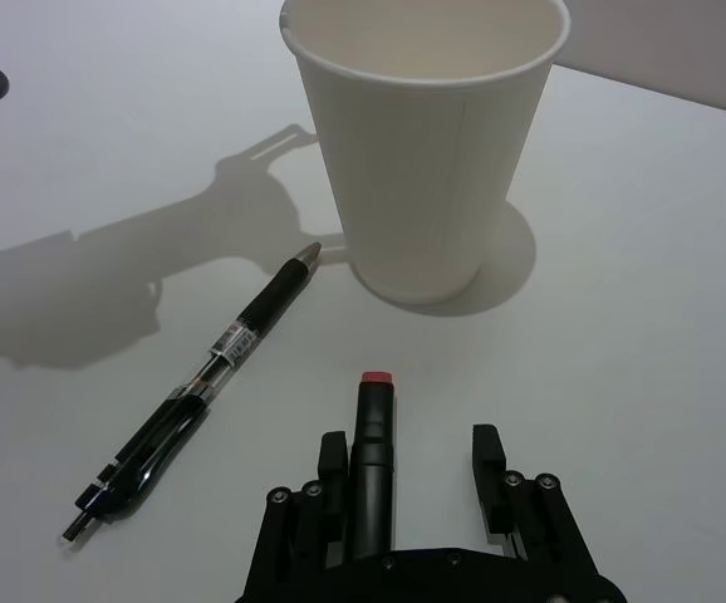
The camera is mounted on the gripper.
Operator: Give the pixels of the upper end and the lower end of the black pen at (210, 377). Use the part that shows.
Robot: (318, 243) and (75, 545)
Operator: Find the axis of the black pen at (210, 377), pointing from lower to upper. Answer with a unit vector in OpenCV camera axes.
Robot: [0.49, -0.72, 0.49]
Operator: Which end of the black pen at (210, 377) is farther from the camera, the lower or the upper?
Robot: upper
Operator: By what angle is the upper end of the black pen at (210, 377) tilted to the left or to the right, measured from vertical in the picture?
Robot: 39° right
